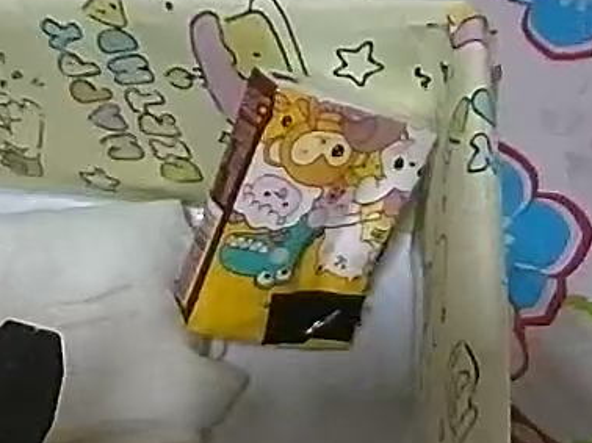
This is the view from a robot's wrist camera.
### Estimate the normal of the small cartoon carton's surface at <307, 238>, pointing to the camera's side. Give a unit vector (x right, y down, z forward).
x=0.39, y=0.43, z=-0.81

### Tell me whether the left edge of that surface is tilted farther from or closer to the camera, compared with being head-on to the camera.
closer

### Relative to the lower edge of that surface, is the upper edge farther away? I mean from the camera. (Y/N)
N

